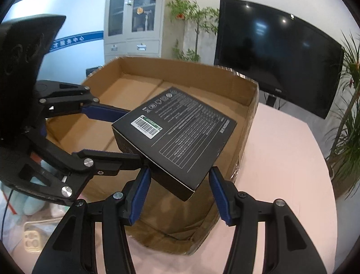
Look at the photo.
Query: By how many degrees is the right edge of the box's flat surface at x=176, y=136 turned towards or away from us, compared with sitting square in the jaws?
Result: 8 deg away
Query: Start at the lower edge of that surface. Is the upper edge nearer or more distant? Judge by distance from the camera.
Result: More distant
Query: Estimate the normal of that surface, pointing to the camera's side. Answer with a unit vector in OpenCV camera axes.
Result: x=0.15, y=-0.56, z=-0.81
